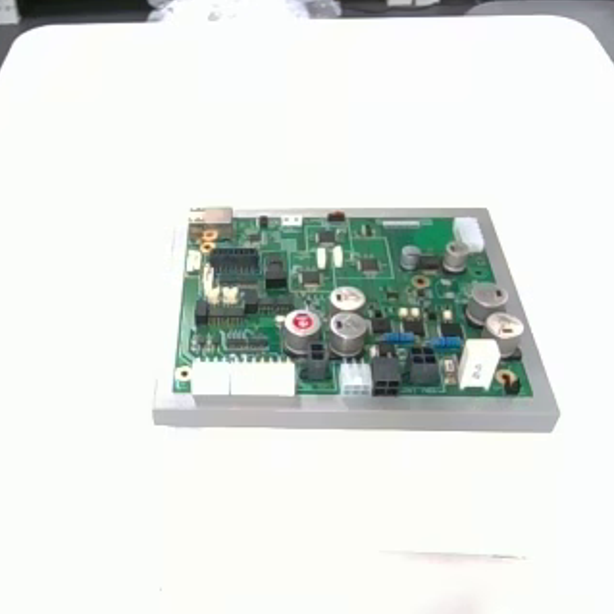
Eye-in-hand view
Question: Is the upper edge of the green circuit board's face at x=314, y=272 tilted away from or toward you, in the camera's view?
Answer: Away.

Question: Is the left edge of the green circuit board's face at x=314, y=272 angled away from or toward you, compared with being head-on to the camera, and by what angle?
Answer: Toward by 5 degrees.

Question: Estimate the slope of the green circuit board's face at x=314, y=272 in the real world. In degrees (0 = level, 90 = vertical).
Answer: 1 degree.

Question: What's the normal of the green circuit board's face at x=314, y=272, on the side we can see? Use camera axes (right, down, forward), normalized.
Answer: [0.05, -0.73, -0.69]

